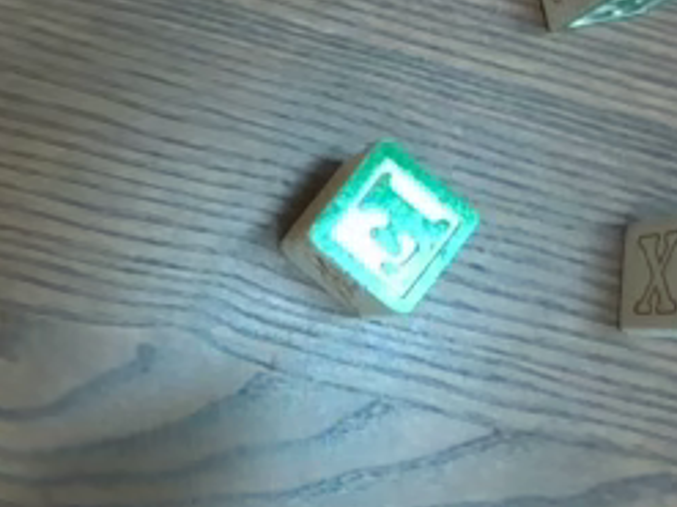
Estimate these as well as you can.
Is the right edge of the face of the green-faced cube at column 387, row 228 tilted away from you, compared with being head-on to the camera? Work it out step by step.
Normal (right, down, forward): (0.23, -0.08, -0.97)
Result: Yep.
